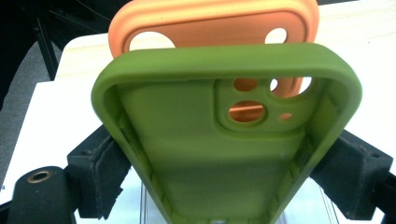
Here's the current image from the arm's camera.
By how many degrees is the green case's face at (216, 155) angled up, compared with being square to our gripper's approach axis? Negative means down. -24
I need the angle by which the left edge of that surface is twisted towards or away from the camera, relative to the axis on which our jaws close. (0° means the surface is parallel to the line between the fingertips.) Away from the camera by 1°
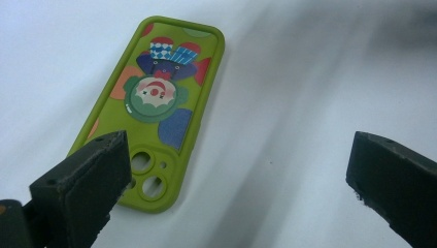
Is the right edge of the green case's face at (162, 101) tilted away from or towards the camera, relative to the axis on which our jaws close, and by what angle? 0°
